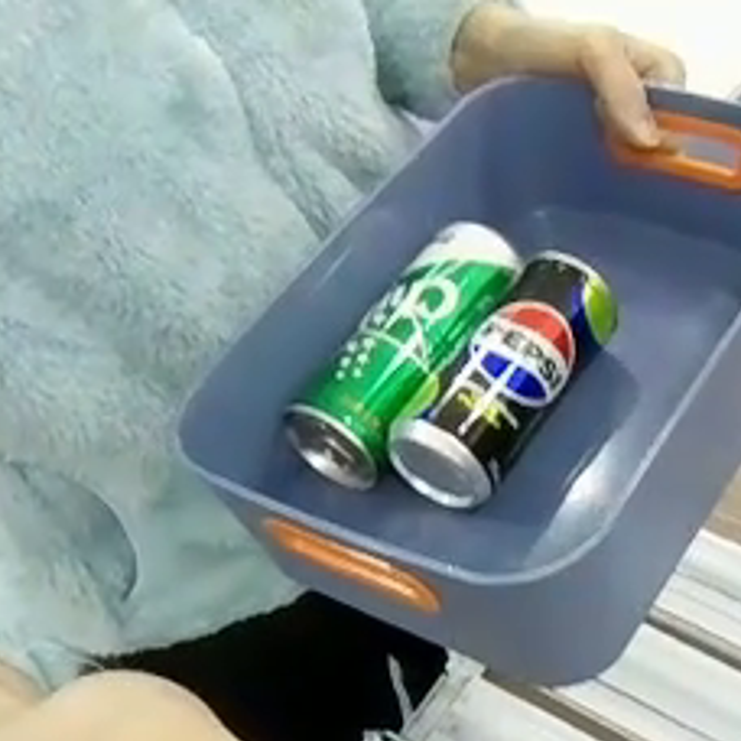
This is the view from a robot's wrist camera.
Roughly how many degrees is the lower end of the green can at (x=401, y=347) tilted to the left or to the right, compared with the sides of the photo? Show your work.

Ends: lower (x=310, y=466); upper (x=496, y=231)
Result: 38° left

